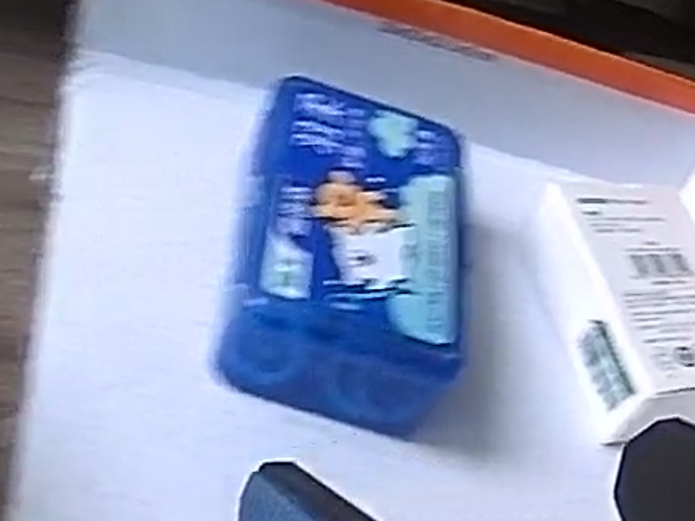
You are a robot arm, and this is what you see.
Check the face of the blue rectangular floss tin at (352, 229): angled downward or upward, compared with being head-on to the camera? up
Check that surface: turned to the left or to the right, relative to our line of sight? right
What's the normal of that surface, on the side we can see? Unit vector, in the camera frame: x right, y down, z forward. (0.37, -0.61, -0.70)
